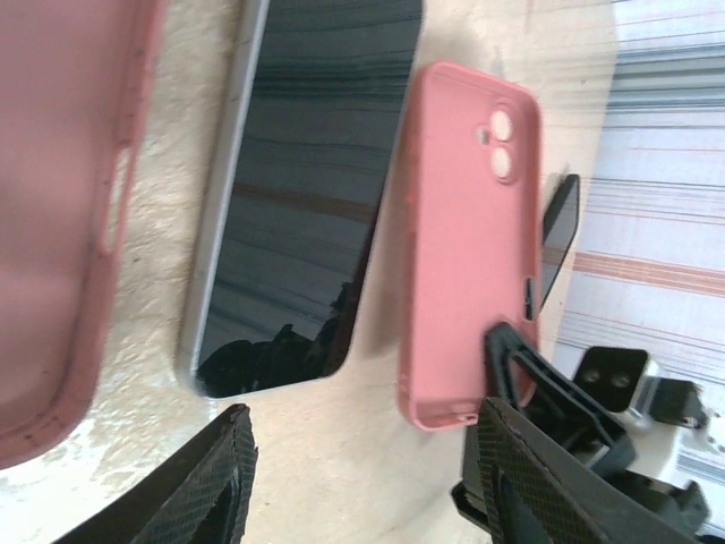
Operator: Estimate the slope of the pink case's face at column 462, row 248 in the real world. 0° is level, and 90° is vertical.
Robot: 26°
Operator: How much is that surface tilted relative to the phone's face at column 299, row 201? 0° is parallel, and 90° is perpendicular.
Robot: 25°
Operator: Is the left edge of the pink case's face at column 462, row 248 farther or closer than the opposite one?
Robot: closer
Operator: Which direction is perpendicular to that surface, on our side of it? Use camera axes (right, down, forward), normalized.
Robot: [0.52, 0.02, -0.85]
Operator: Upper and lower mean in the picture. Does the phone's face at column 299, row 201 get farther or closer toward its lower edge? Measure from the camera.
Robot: farther
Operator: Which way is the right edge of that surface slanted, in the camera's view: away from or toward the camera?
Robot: away
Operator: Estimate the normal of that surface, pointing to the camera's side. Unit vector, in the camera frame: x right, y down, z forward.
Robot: [0.80, 0.20, -0.57]
